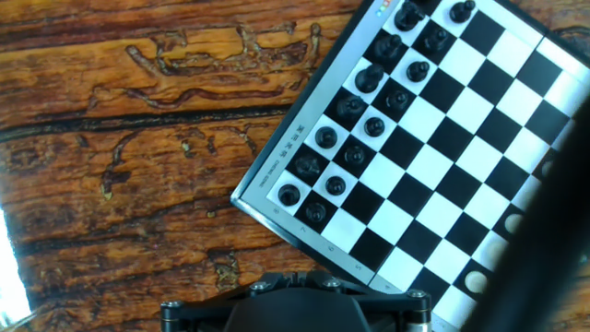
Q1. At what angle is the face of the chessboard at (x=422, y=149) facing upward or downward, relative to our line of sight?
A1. down by 1 degree

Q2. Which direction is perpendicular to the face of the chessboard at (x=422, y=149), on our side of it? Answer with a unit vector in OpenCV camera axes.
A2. (-0.02, 0.05, -1.00)

